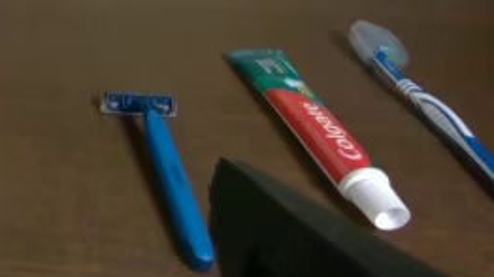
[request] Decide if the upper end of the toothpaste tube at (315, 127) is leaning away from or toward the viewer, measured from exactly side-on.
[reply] Away from the viewer
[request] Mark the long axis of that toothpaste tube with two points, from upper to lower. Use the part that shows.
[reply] (244, 43) and (399, 227)
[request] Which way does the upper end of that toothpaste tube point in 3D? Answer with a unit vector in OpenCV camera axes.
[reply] [-0.35, -0.62, 0.70]
